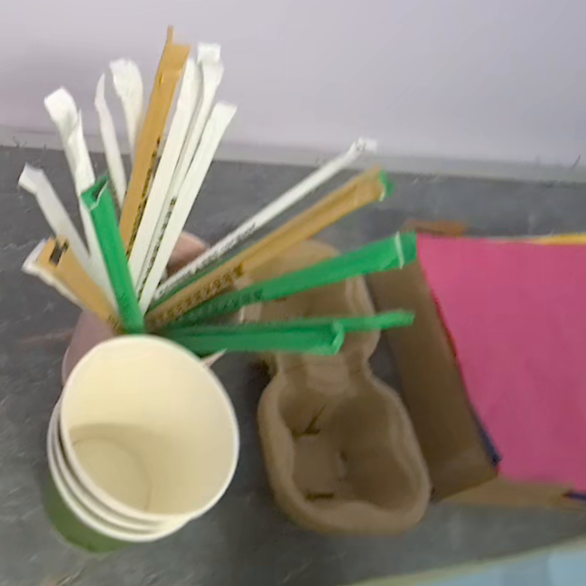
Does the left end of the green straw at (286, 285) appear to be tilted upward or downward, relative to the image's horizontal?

Down

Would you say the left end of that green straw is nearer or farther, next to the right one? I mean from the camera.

Farther

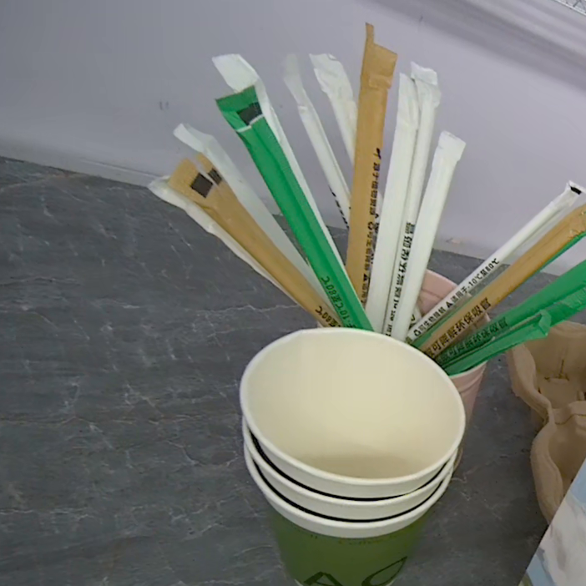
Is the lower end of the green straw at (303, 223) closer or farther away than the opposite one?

Farther away

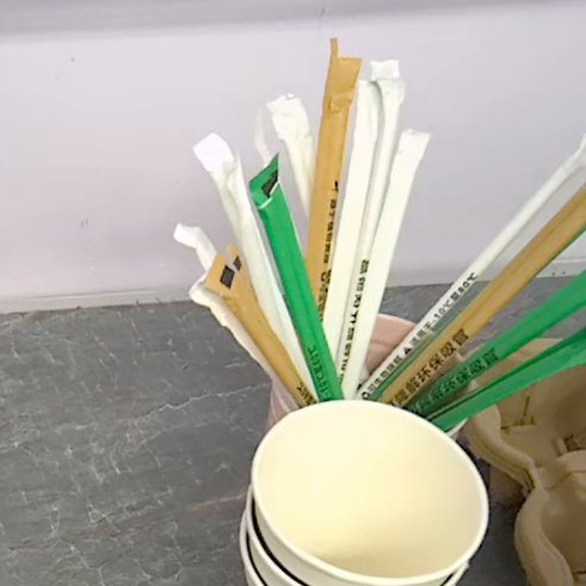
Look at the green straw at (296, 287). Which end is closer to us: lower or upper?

Upper

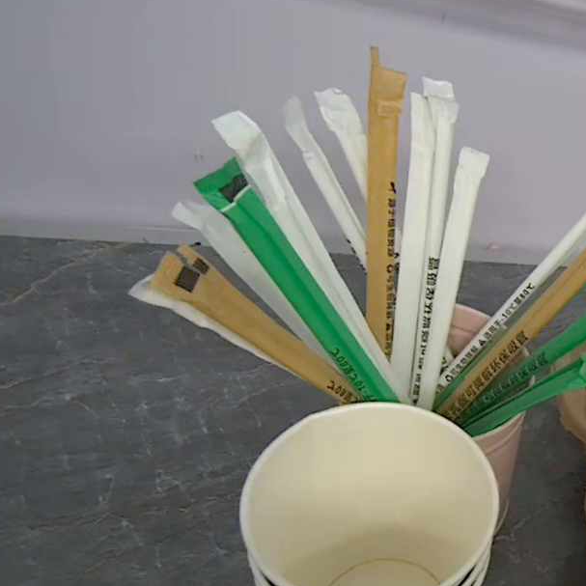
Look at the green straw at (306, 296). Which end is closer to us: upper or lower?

Upper

